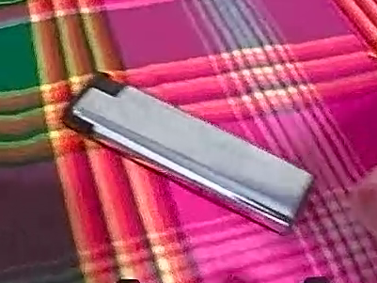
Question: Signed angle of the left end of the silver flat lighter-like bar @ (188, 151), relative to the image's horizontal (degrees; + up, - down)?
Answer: 27

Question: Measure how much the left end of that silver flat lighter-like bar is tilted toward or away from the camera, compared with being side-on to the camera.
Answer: 15 deg away from the camera

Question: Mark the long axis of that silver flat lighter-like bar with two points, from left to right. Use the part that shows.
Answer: (73, 93) and (303, 208)

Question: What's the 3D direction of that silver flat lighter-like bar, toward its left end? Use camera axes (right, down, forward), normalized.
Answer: x=-0.87, y=-0.43, z=0.25

